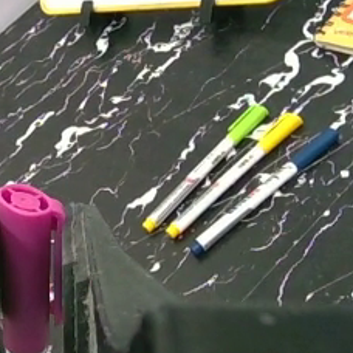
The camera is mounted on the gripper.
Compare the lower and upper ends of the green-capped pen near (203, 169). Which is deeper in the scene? Upper
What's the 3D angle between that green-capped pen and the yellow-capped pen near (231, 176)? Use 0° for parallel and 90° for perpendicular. 5 degrees
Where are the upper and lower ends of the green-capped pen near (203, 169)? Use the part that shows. (263, 106) and (146, 230)
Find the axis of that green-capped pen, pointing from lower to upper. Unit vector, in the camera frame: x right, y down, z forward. [0.66, -0.69, 0.30]
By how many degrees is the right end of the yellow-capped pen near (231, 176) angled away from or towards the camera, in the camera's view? 18 degrees away
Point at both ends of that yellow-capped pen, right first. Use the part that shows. (297, 114) and (168, 235)
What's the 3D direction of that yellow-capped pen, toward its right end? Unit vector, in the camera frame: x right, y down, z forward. [0.71, -0.66, 0.24]
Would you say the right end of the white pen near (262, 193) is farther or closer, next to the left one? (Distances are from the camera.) Farther
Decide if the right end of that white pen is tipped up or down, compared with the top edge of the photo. Up
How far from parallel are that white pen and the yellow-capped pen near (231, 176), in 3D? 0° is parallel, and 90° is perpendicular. 5 degrees
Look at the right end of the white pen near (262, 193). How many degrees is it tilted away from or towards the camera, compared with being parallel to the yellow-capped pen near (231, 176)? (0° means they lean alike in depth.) 2 degrees towards
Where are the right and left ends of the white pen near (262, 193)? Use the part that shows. (337, 131) and (190, 251)
